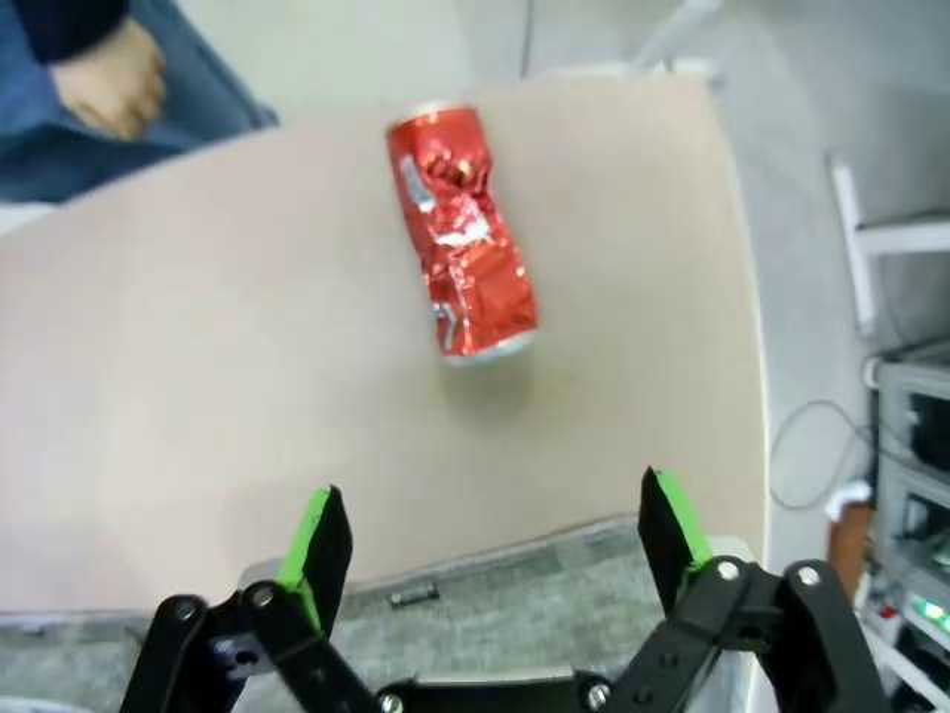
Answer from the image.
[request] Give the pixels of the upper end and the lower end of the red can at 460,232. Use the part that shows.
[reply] 423,110 and 496,354
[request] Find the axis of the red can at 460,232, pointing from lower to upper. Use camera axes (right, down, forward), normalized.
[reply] [-0.28, -0.95, -0.13]
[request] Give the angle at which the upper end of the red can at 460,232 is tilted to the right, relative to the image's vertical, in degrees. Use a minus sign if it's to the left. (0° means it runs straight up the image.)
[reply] -17
